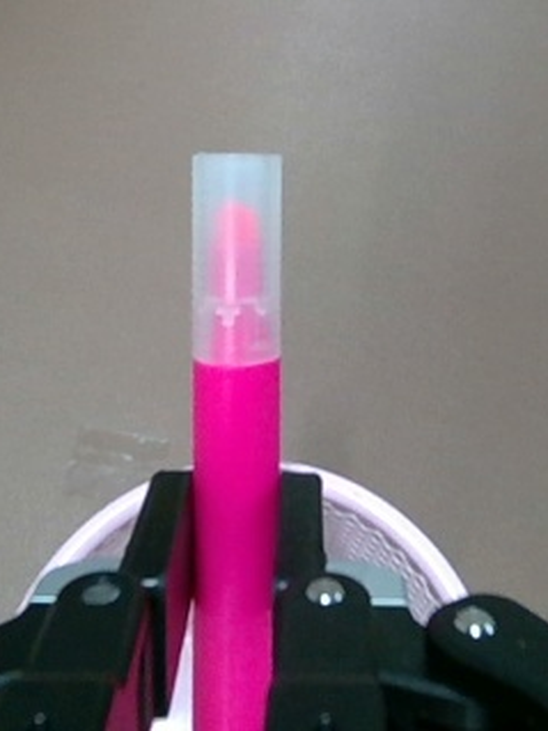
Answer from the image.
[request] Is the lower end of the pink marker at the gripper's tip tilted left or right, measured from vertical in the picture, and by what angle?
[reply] left by 1 degree
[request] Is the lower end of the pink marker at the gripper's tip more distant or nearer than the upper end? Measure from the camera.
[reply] more distant
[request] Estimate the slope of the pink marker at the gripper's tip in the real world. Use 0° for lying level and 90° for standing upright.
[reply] 35 degrees
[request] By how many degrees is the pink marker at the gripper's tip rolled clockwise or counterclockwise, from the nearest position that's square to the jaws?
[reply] clockwise by 1 degree
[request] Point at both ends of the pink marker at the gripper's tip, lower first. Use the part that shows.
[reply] [232, 730] and [238, 155]
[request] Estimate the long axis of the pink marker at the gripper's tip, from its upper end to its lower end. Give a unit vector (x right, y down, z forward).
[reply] [0.00, 1.00, 0.09]
